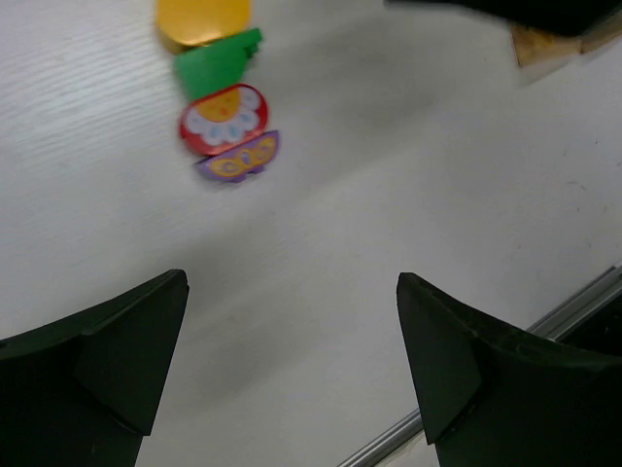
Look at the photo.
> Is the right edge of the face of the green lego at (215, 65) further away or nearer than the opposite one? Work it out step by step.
Normal (right, down, forward): [0.38, 0.17, -0.91]
Result: further away
